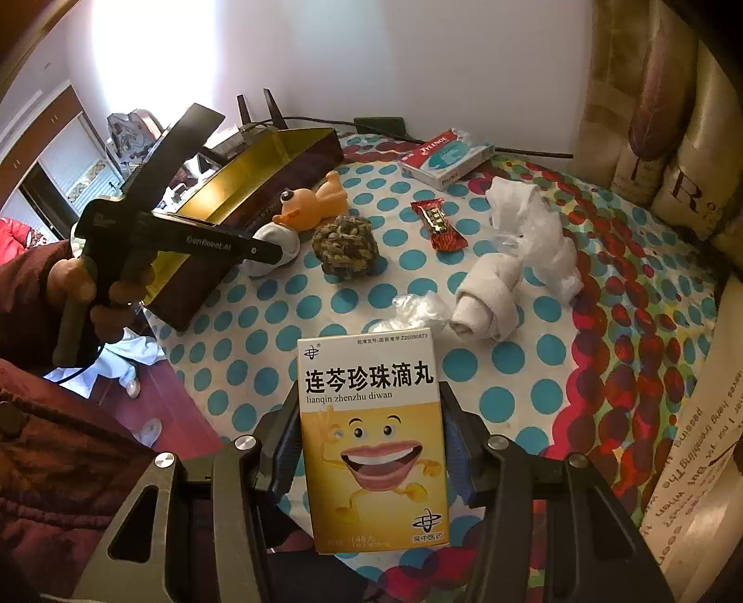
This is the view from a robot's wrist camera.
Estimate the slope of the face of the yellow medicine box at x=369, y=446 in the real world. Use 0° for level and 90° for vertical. 19°
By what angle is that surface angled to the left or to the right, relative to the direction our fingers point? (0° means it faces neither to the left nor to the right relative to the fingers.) left by 2°
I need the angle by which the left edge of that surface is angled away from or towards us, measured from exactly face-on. away by 1°
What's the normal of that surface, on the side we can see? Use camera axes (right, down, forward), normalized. (-0.02, -0.35, -0.94)
